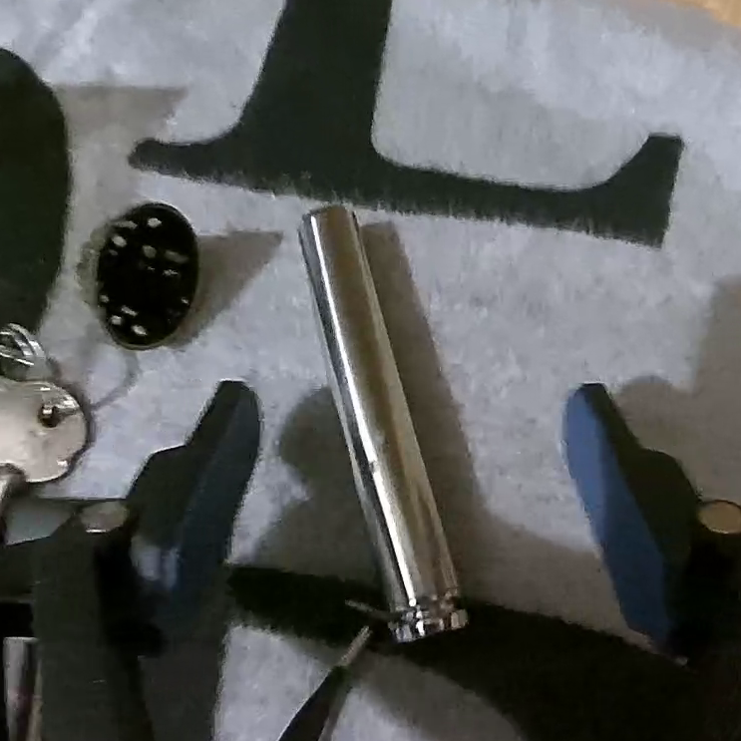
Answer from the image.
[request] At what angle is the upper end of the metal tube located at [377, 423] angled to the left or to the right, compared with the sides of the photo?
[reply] to the left by 15°
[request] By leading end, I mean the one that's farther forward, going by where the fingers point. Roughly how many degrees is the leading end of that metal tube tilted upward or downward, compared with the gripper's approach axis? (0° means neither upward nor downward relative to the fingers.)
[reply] upward by 40°
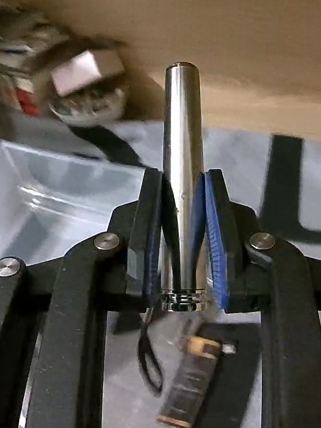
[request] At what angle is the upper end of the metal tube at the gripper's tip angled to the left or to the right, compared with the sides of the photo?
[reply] to the right by 2°
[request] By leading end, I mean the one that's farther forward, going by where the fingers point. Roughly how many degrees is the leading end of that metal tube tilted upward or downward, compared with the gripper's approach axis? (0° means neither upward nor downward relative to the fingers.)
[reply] upward by 46°
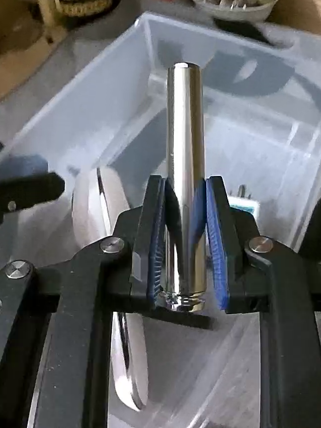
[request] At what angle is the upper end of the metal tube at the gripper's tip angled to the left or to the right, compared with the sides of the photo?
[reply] to the left by 1°
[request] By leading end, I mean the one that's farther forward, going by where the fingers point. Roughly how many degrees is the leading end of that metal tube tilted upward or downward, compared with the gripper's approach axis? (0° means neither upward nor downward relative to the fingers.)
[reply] upward by 52°
